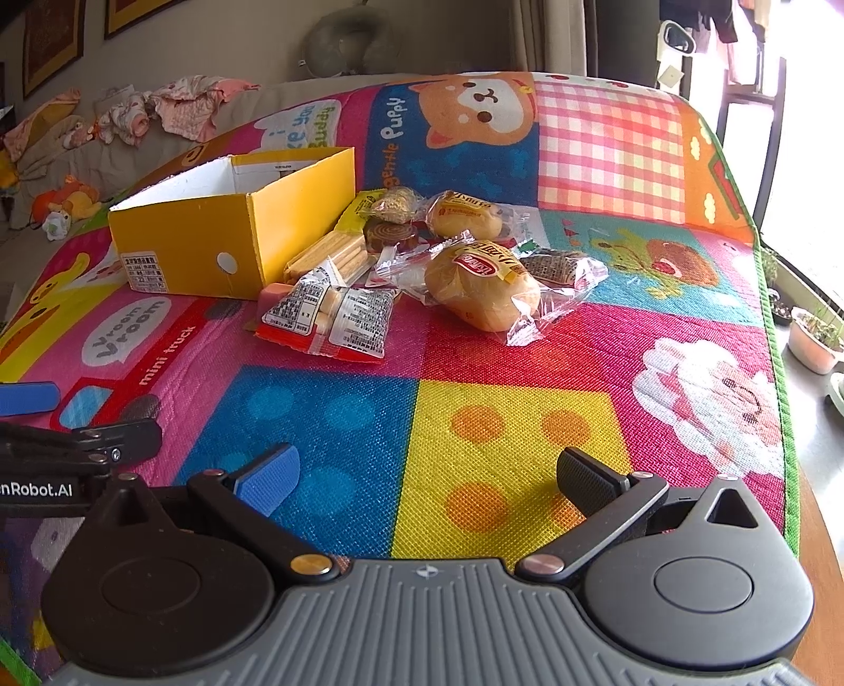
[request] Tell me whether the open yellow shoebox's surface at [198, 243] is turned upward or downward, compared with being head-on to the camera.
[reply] downward
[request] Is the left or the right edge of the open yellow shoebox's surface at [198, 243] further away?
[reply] the left edge
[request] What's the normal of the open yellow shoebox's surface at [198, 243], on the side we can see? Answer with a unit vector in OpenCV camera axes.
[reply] [-0.18, 0.60, -0.78]
